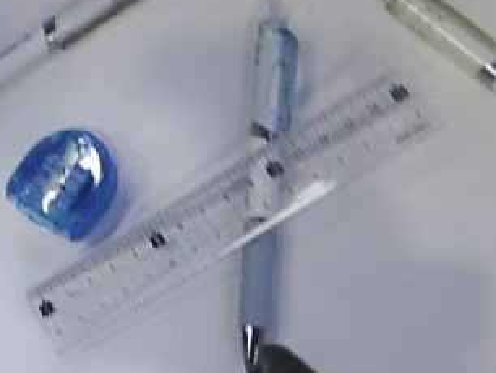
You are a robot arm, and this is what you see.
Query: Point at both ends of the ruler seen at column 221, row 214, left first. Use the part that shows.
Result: column 43, row 328 and column 415, row 90
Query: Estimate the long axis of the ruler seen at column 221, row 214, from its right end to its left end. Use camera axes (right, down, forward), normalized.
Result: x=-0.82, y=0.54, z=-0.18
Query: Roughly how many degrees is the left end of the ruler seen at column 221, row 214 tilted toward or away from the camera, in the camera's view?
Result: toward by 8°
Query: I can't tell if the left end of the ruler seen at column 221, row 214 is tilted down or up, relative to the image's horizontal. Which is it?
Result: down
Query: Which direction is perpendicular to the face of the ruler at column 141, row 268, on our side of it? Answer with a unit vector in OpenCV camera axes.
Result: x=-0.08, y=-0.33, z=-0.94
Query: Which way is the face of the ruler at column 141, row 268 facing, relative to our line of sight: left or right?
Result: left
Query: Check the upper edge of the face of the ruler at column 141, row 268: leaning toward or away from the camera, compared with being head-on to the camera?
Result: away
